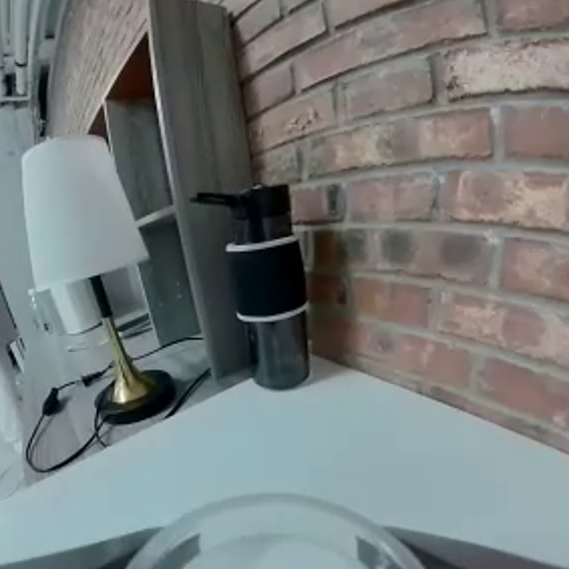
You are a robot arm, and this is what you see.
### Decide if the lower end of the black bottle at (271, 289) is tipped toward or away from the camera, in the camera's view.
away from the camera

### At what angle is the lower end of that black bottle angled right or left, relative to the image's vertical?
7 degrees right

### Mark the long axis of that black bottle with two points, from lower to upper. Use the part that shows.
(283, 388) and (257, 184)

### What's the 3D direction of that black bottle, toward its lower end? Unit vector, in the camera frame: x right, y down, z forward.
x=0.11, y=0.98, z=0.17

